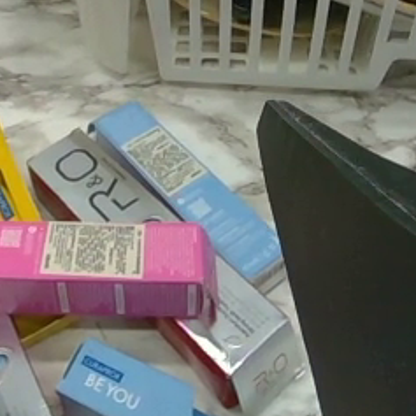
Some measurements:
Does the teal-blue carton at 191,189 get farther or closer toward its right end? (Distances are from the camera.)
closer
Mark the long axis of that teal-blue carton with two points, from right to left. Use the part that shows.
285,273 and 104,110
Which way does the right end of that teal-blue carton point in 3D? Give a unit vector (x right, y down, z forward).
(0.68, 0.60, -0.41)
